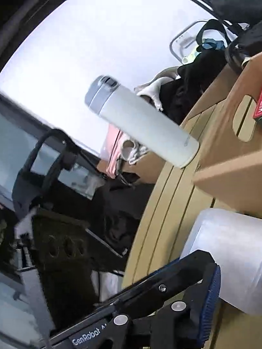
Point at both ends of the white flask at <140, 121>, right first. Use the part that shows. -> <193, 159> and <89, 85>
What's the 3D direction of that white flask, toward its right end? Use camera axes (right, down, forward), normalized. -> (0.85, 0.48, 0.19)
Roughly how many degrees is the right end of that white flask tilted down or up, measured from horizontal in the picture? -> Down by 35°.
